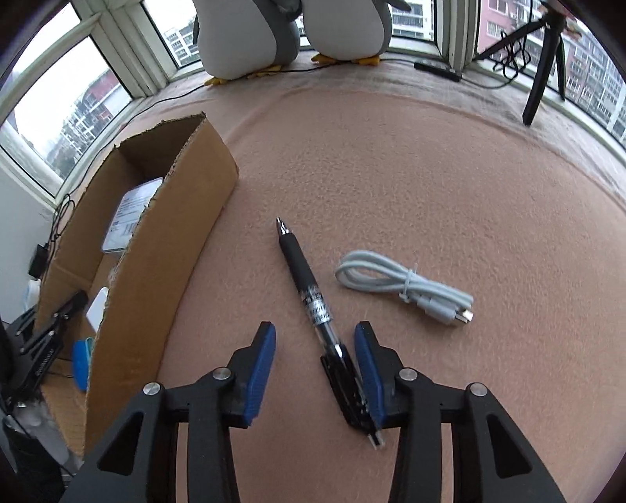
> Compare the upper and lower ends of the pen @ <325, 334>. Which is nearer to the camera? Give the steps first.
Ends: upper <280, 216>; lower <373, 449>
Axis, lower to upper (right, down, forward): [-0.35, -0.83, 0.44]
Result: the lower end
